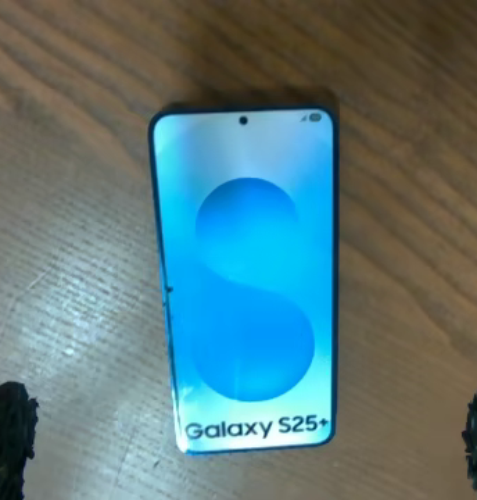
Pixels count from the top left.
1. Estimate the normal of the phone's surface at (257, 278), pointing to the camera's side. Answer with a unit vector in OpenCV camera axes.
(0.03, 0.25, -0.97)
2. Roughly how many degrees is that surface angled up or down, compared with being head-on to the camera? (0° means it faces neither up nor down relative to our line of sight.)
Down by 18 degrees.
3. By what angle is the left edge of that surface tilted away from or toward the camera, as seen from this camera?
Toward by 4 degrees.
